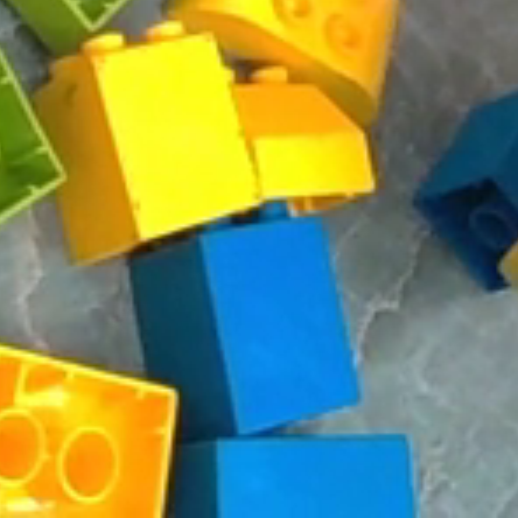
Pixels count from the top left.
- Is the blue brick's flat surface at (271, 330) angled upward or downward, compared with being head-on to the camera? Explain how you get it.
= Normal (right, down, forward): x=0.52, y=-0.17, z=-0.84
Result: Up.
